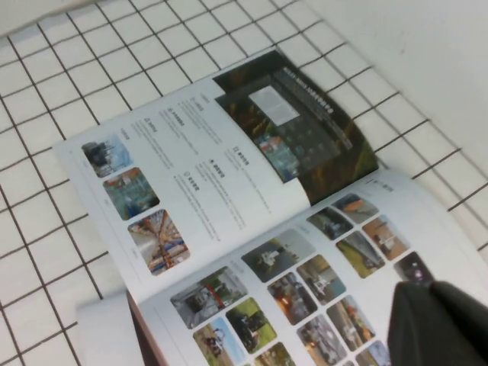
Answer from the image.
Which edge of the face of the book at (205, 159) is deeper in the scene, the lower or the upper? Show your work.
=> Normal (right, down, forward): (-0.02, -0.59, -0.81)
Result: upper
